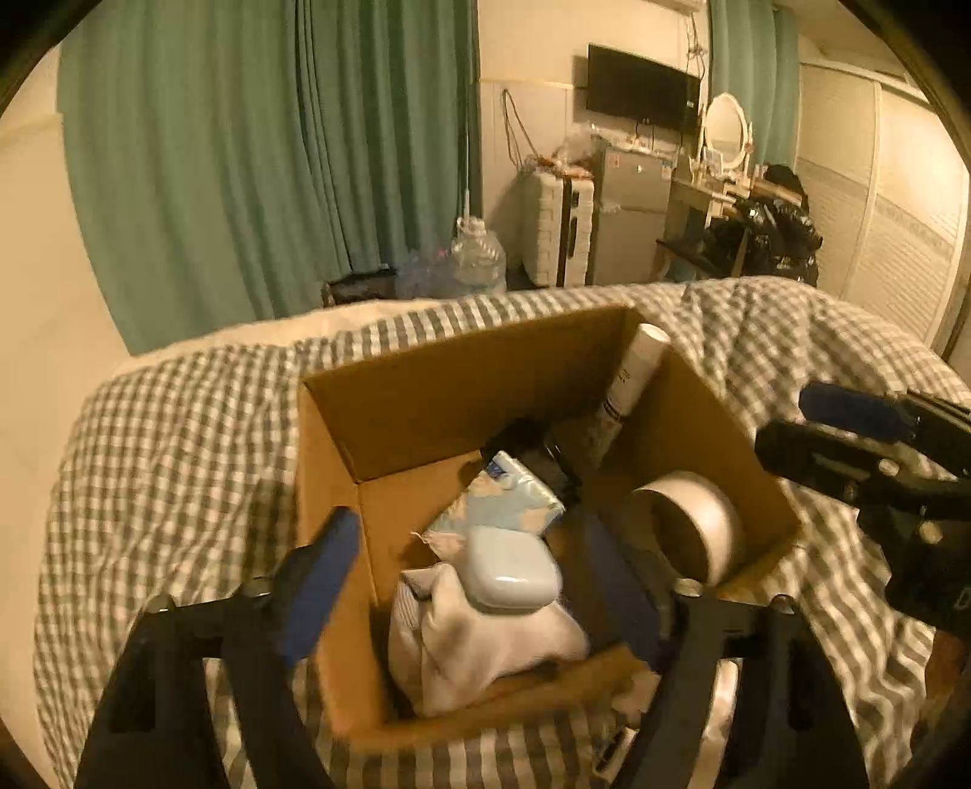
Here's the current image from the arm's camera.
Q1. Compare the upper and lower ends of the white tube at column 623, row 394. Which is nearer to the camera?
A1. upper

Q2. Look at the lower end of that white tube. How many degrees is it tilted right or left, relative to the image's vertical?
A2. 28 degrees left

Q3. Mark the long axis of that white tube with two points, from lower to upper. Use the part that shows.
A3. column 585, row 461 and column 657, row 327

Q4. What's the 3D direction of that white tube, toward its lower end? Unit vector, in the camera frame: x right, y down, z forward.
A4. (-0.18, 0.74, 0.65)

